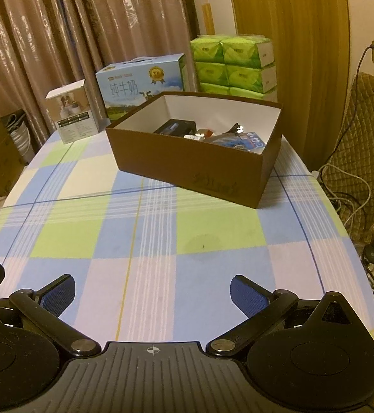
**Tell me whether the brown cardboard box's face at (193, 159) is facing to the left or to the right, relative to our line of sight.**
to the left

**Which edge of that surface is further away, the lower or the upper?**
the lower edge

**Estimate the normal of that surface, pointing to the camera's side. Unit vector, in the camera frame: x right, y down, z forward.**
(-0.49, 0.65, -0.58)

